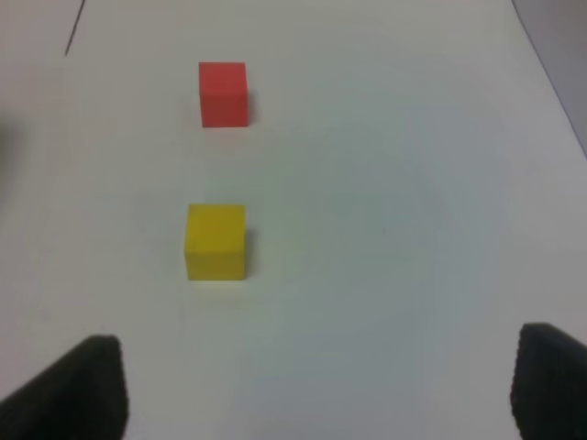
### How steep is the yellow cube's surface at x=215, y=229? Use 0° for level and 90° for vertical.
2°

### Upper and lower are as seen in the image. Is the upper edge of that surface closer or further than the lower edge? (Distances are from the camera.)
further

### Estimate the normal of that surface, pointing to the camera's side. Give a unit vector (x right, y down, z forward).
[0.07, -0.58, -0.81]

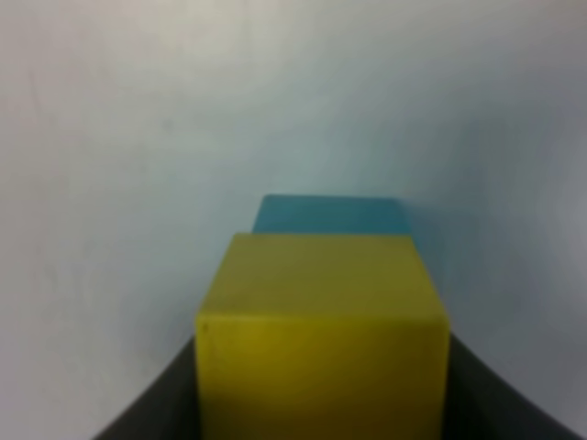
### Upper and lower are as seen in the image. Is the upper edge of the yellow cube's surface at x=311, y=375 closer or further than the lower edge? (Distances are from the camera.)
closer

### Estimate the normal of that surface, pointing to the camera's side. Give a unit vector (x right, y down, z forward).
[-0.03, 0.24, -0.97]

